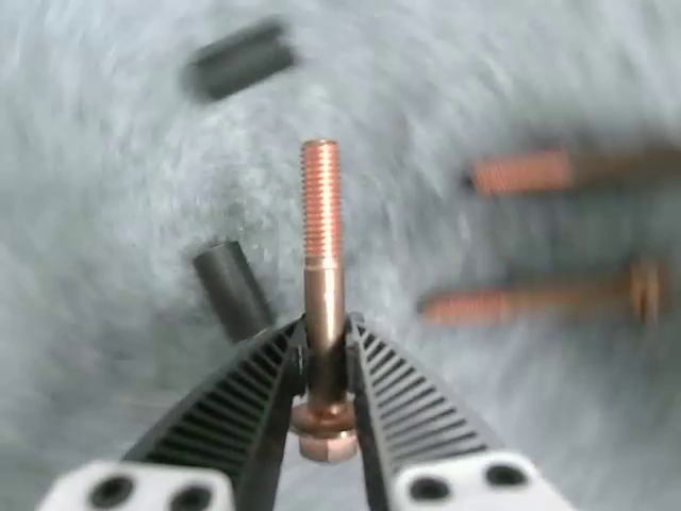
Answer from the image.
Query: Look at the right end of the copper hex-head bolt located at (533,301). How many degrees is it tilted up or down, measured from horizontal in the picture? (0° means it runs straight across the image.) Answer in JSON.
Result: {"direction": "up", "degrees": 6}
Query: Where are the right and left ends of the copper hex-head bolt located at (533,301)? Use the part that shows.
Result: (666,286) and (420,313)
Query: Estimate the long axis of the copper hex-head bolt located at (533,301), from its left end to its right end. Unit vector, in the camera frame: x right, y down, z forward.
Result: [0.98, -0.13, -0.17]
